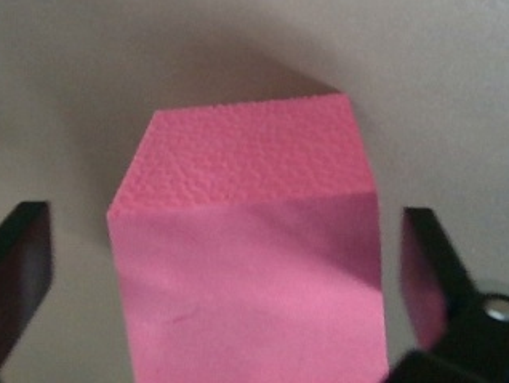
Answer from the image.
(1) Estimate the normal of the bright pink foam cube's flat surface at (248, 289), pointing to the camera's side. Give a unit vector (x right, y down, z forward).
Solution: (-0.02, 0.45, -0.89)
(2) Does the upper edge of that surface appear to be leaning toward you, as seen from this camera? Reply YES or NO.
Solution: YES
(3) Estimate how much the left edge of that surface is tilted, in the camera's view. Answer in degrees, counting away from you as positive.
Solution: 2
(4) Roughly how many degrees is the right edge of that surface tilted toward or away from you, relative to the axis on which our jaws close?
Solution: 0°.
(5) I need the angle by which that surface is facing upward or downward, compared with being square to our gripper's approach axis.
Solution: Downward by 5°.
